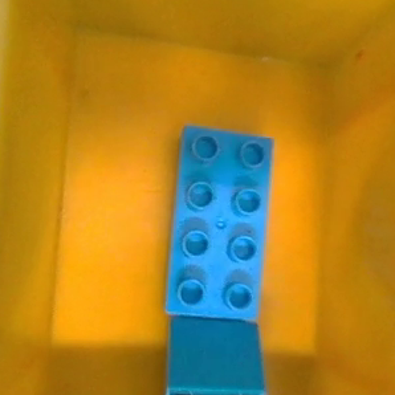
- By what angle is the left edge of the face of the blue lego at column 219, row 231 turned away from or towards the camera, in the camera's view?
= towards by 7 degrees
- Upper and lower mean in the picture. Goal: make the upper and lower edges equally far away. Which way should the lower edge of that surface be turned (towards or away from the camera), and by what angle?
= turn it away from the camera by 3 degrees
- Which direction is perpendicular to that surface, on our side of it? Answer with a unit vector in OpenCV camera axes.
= [0.08, -0.12, -0.99]
